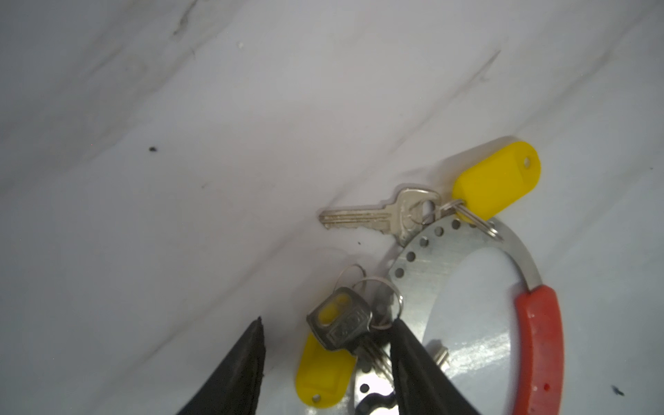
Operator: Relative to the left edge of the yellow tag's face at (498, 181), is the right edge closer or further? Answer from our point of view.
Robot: further
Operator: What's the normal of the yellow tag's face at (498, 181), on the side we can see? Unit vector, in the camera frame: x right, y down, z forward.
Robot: (0.24, 0.02, -0.97)
